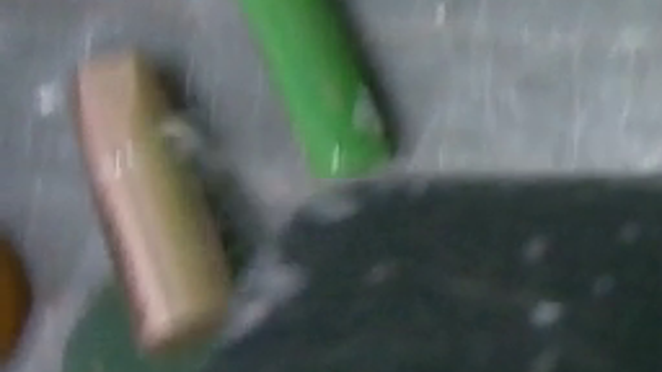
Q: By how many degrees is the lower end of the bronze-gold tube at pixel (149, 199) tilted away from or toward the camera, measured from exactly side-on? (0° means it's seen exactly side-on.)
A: 25° toward the camera
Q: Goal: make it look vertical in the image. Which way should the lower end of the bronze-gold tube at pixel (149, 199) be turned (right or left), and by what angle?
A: turn it 19° left
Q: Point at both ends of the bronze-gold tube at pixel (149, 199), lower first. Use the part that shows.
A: (199, 341) and (99, 58)
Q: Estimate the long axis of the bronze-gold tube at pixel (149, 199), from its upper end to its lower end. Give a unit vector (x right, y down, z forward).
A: [0.36, 0.85, -0.38]
